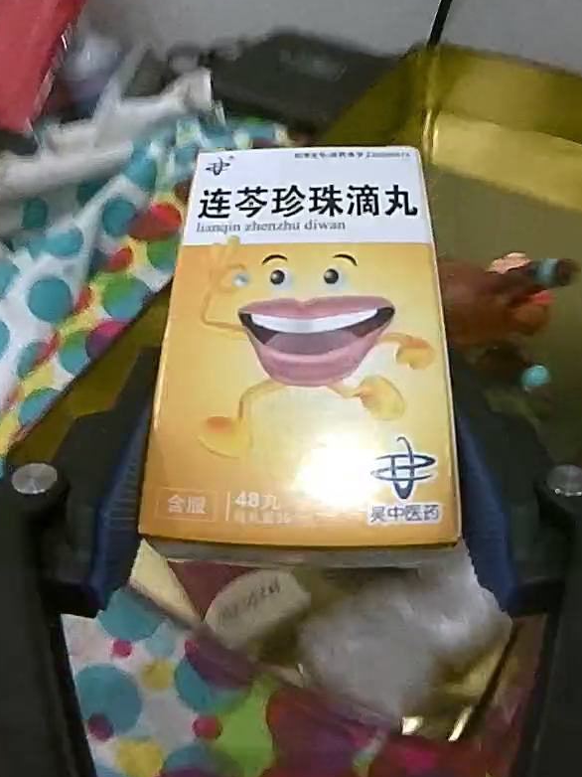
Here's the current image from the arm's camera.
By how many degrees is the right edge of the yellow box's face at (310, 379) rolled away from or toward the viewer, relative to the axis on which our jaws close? 4° toward
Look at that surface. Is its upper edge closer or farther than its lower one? Farther
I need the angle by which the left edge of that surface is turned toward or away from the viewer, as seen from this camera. 3° away
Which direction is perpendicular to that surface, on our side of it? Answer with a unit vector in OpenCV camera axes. [-0.07, -0.39, -0.92]
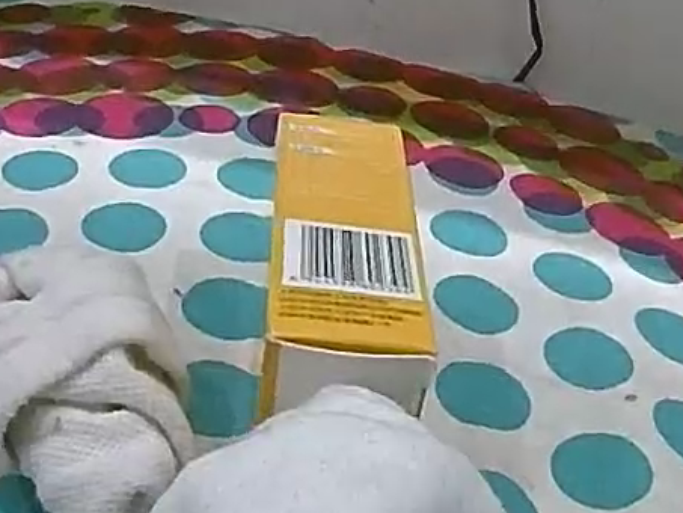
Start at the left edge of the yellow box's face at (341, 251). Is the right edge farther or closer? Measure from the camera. Farther
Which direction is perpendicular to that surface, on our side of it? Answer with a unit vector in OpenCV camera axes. [0.15, -0.81, -0.57]
